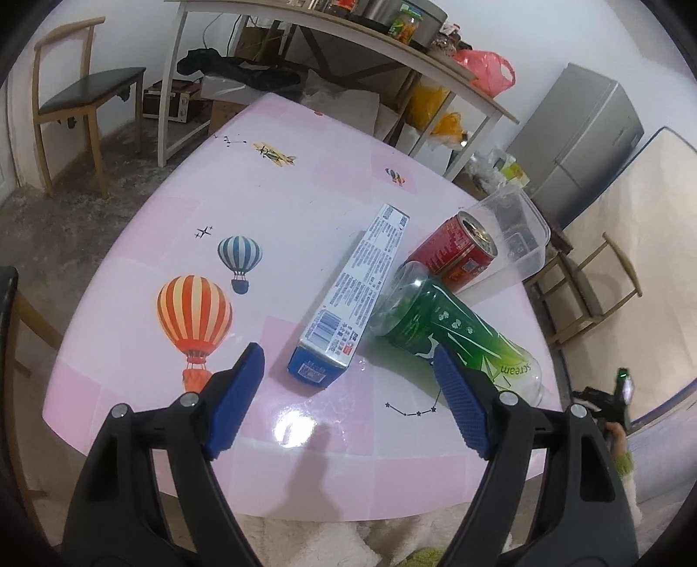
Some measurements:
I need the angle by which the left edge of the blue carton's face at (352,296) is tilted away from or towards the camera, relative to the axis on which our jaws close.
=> towards by 22°
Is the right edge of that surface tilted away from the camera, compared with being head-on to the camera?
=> yep
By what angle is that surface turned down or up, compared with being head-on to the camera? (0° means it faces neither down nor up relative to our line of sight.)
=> up by 36°
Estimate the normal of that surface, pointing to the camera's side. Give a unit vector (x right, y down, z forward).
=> (0.39, -0.58, -0.72)
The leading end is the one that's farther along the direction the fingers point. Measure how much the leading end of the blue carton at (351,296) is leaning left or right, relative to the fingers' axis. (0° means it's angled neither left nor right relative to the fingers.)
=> right by 23°
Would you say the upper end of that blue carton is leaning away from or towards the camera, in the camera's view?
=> away
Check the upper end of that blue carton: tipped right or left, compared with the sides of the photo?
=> right
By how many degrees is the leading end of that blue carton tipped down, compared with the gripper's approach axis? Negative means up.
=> -27
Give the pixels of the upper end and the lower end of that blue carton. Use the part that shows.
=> (397,208) and (305,383)
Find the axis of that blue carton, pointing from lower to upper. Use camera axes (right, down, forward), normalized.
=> (0.36, -0.64, 0.69)
